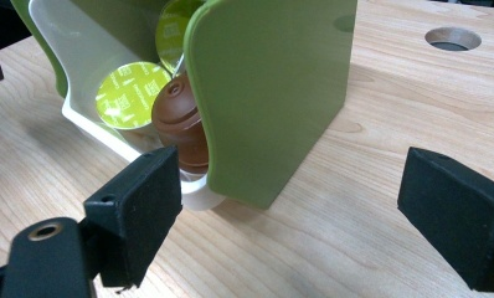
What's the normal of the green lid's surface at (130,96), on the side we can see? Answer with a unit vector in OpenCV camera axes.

x=-0.12, y=-0.36, z=-0.93

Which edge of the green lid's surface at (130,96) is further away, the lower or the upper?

The upper edge

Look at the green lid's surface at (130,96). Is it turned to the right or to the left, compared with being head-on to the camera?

To the left

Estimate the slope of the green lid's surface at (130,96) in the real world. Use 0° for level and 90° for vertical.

20 deg

